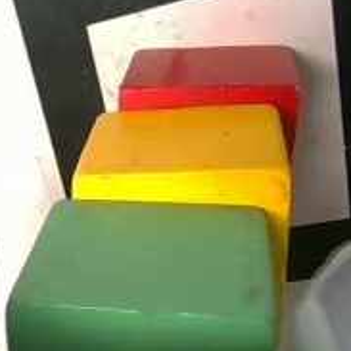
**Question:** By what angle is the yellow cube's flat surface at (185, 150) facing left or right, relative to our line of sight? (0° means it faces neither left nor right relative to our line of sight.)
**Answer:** Left by 2 degrees

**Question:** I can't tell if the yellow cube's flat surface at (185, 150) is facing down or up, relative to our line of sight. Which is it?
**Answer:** Up

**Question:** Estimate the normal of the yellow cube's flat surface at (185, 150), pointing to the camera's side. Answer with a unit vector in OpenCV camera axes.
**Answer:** [-0.01, -0.92, -0.39]

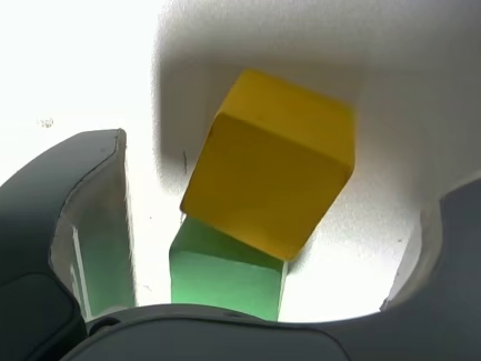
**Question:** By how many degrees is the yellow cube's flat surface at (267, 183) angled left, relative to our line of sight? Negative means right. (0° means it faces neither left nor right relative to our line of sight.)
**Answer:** 10

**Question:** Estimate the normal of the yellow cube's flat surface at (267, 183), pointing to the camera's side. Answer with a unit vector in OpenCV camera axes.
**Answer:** [-0.20, 0.48, -0.85]

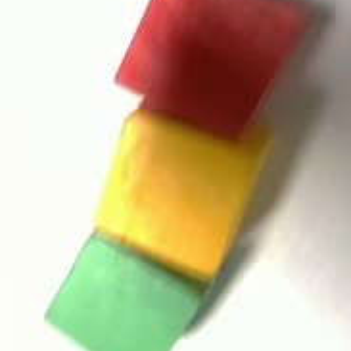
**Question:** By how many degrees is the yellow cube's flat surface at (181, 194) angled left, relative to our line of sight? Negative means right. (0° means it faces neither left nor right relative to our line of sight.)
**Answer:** 10

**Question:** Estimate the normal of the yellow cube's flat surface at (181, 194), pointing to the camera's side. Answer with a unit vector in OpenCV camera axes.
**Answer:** [-0.17, 0.25, -0.95]

